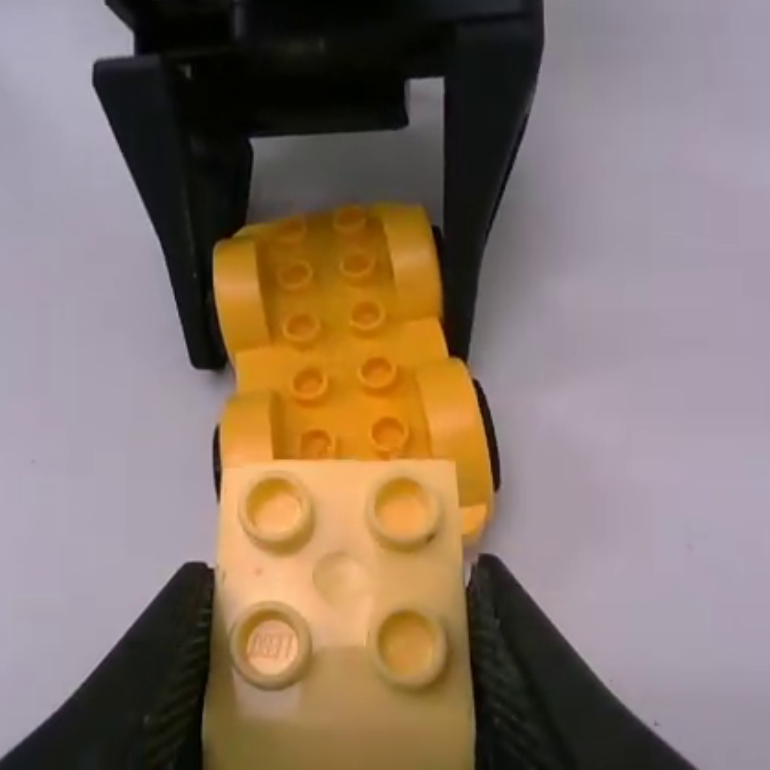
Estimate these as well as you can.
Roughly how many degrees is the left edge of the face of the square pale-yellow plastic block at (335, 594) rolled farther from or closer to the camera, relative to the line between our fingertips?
Closer by 3°
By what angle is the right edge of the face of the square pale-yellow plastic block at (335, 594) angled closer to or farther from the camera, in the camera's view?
Farther by 3°
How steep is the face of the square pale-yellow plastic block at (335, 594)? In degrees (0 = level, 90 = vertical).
12°
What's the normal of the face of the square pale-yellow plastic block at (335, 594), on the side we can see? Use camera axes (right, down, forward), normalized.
[0.10, -0.40, -0.91]
